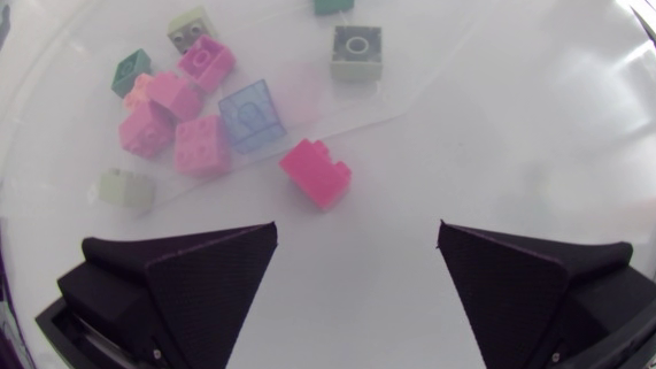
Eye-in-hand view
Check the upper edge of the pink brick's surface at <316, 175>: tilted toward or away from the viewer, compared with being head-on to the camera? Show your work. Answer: Normal (right, down, forward): (-0.07, -0.13, -0.99)
Result: away
